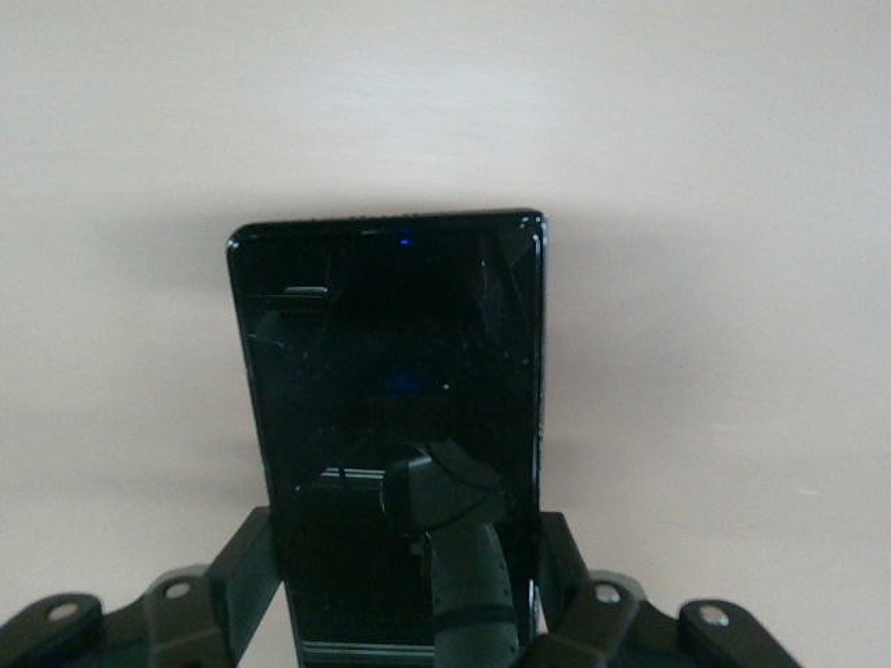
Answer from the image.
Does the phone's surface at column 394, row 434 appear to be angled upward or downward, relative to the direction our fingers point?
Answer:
downward
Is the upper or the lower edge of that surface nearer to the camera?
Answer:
the upper edge
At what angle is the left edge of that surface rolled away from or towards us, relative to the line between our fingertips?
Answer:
0°
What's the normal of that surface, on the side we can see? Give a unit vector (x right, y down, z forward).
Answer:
x=0.00, y=0.29, z=-0.96
